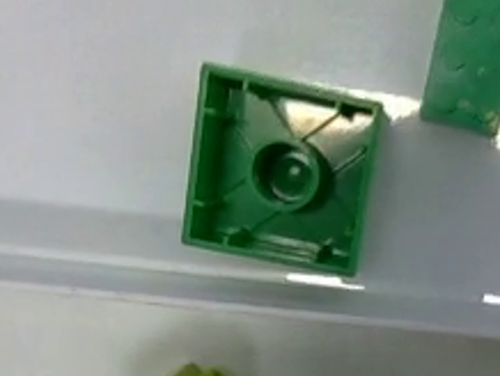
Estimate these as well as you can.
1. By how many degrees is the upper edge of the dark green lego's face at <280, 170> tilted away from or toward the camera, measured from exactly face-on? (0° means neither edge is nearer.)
5 degrees toward.
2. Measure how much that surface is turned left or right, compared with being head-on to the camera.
5 degrees left.
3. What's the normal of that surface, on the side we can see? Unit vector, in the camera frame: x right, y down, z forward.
(-0.12, 0.11, -0.99)
